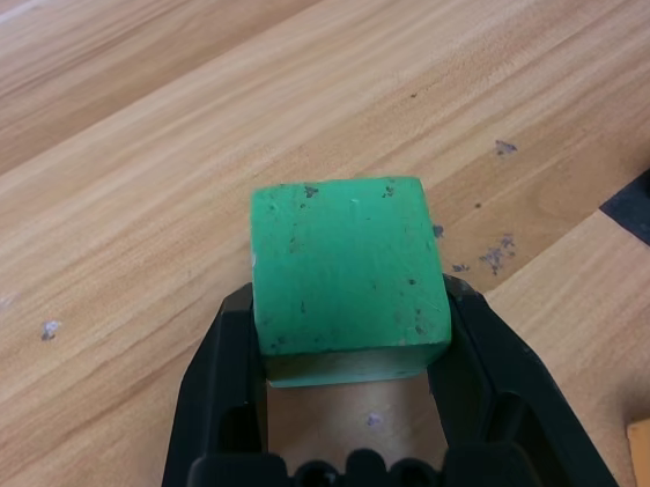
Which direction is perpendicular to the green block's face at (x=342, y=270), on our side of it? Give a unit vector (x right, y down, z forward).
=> (0.04, -0.43, -0.90)
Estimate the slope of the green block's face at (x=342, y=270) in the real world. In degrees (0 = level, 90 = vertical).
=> 3 degrees.
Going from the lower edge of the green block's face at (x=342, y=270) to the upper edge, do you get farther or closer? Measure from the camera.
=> Farther.
